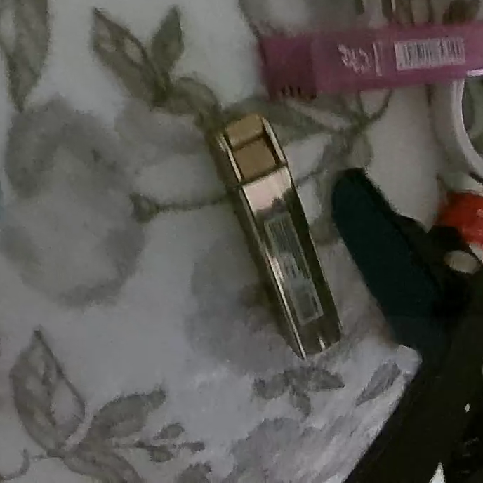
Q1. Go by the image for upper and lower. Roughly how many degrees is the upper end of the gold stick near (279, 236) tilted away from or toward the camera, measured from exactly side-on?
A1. Toward the camera by 21°.

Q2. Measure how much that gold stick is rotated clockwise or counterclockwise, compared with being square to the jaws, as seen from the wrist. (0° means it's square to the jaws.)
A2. Counterclockwise by 23°.

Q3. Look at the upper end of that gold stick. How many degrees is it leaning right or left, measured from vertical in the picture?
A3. Left by 19°.

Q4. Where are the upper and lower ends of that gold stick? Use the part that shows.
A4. (236, 118) and (319, 354)

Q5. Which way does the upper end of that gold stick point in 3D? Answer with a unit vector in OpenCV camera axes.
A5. x=-0.33, y=-0.89, z=-0.31

